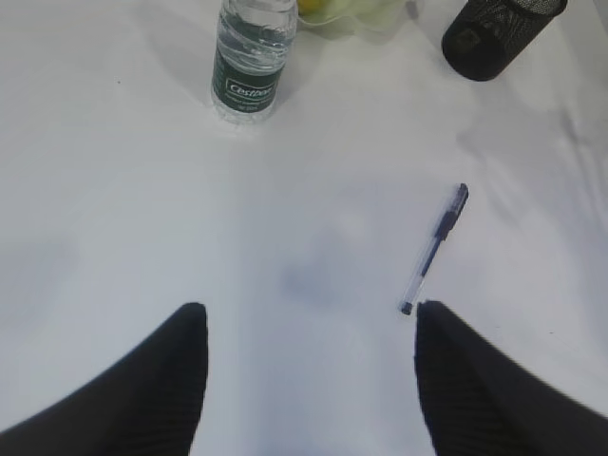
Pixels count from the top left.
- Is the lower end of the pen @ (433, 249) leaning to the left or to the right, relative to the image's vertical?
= Left
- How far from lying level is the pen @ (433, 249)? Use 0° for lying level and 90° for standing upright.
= 5 degrees
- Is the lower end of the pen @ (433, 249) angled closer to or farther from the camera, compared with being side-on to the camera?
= Closer
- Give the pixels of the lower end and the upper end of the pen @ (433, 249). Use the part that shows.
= (401, 312) and (467, 185)
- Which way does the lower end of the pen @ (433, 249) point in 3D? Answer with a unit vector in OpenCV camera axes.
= x=-0.51, y=0.80, z=-0.32
